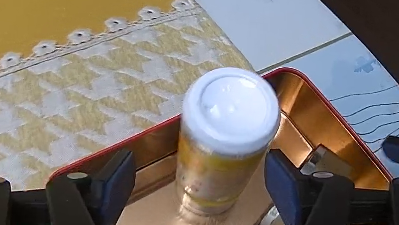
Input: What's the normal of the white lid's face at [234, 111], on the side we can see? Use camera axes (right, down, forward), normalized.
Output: [0.09, -0.50, -0.86]
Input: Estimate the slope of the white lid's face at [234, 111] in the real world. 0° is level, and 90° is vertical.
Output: 1°
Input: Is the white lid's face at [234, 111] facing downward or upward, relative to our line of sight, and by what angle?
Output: up by 31°
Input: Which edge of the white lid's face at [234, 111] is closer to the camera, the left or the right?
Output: left
